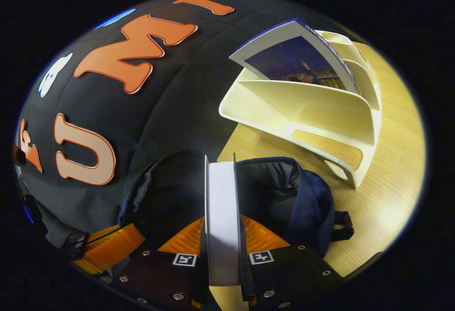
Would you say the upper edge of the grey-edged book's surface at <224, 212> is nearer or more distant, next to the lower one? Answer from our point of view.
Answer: More distant
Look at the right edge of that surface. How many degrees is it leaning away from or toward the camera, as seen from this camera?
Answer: Toward by 6°
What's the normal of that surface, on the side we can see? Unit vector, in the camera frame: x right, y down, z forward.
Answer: [-0.09, -0.58, -0.81]
